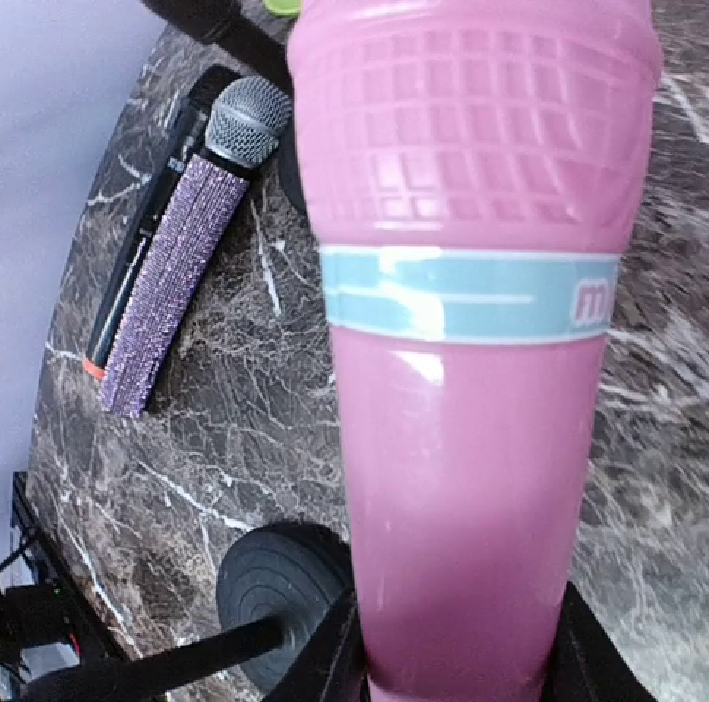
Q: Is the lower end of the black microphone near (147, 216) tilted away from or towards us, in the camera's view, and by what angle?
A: away by 15°
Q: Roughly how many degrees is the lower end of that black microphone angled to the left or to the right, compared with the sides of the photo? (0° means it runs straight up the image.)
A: left by 23°
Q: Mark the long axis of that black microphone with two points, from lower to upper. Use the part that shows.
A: (91, 376) and (225, 66)
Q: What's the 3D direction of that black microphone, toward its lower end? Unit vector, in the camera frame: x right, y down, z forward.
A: x=-0.48, y=0.83, z=0.29
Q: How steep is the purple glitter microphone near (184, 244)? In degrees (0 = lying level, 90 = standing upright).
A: 4°
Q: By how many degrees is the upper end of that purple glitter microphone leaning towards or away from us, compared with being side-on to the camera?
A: towards by 18°
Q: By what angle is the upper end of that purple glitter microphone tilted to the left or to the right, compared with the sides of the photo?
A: right by 24°
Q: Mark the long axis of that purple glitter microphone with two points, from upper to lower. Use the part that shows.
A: (270, 82) and (120, 416)
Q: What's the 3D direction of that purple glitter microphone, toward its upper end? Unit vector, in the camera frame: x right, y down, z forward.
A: x=0.48, y=-0.82, z=-0.30
